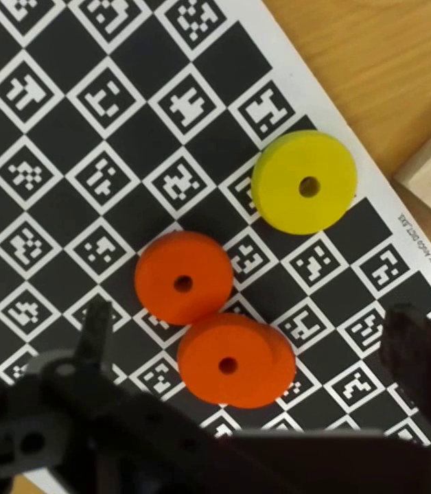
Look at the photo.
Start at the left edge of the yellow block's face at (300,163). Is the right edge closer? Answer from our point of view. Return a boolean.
False
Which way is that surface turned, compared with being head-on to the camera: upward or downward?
Downward.
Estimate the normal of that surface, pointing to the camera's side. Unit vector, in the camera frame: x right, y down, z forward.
x=0.13, y=0.34, z=-0.93
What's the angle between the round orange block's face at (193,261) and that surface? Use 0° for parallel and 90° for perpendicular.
1°.
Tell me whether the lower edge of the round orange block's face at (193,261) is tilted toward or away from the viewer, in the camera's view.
Away from the viewer.
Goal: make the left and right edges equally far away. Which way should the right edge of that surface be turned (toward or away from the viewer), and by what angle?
Turn it 5° toward the viewer.
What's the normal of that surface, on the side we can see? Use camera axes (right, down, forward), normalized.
x=0.12, y=0.35, z=-0.93
